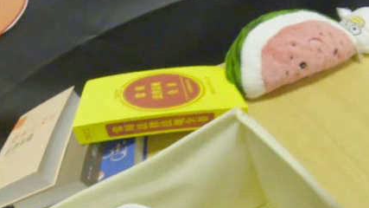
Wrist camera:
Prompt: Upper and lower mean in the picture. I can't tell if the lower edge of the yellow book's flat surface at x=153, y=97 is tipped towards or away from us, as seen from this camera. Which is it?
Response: towards us

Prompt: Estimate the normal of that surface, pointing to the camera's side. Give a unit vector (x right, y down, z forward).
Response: [0.01, -0.81, -0.59]

